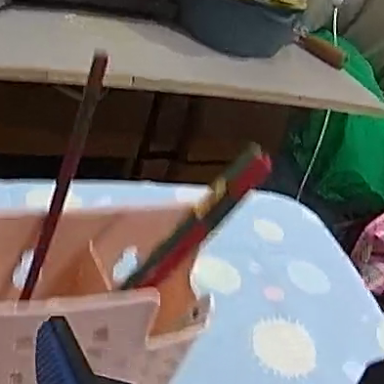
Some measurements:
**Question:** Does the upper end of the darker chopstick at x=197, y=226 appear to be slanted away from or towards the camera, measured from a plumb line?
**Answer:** Away

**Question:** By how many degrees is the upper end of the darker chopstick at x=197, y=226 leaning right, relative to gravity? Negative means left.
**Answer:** 23

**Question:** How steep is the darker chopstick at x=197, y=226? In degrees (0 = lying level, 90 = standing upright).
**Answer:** 64 degrees

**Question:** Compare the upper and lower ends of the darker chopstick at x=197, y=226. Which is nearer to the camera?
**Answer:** Upper

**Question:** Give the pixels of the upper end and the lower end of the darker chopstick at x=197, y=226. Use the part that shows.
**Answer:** x=264, y=152 and x=126, y=296

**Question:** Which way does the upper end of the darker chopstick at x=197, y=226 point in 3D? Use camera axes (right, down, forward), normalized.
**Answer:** x=0.66, y=-0.70, z=-0.27

